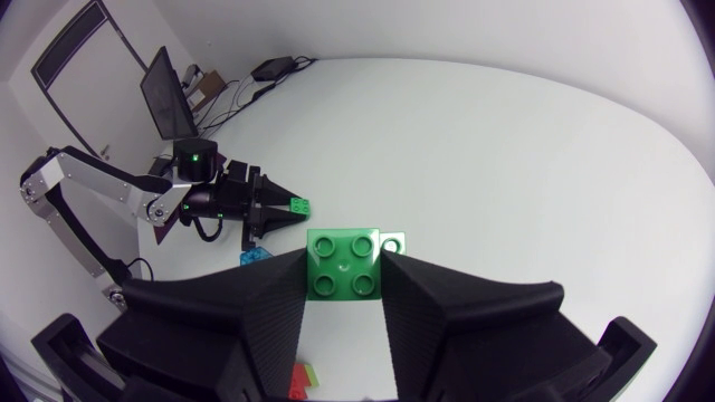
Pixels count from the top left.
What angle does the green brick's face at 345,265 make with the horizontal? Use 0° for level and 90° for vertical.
38°

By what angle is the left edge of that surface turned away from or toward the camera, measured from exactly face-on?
2° toward the camera

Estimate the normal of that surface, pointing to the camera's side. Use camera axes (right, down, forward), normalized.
x=0.07, y=-0.12, z=-0.99

